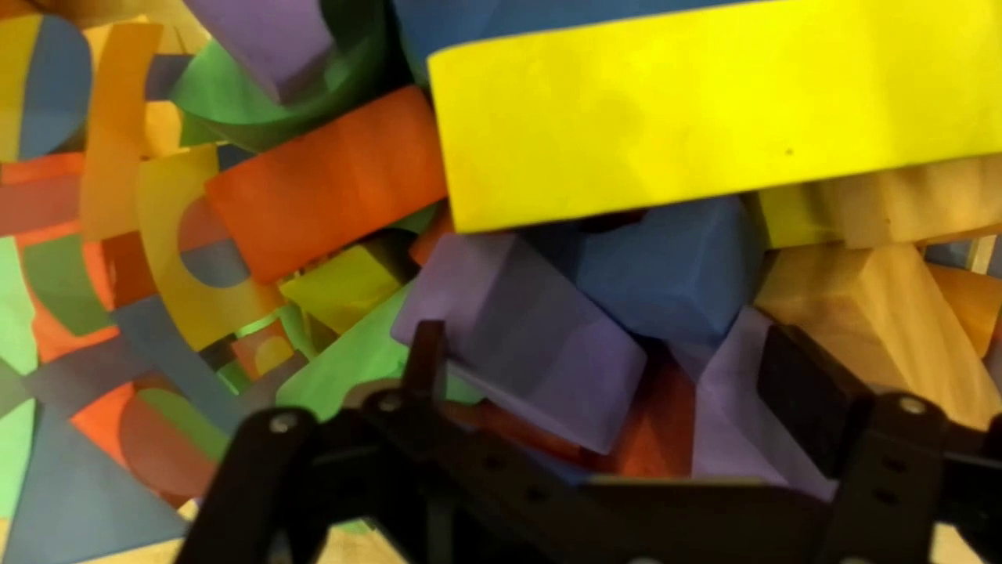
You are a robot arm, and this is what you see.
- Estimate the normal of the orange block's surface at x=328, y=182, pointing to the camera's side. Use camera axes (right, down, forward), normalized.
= [0.06, 0.25, -0.97]
